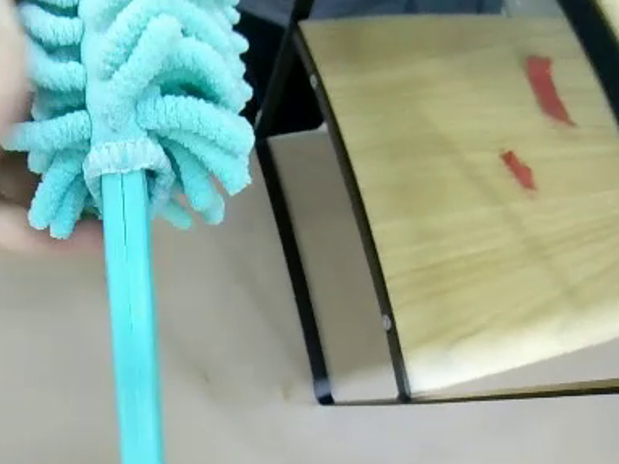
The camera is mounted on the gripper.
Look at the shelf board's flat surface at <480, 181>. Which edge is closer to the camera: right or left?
left
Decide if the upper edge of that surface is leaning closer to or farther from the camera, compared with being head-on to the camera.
farther
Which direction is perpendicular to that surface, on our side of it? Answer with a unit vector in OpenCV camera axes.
(0.23, -0.30, -0.93)
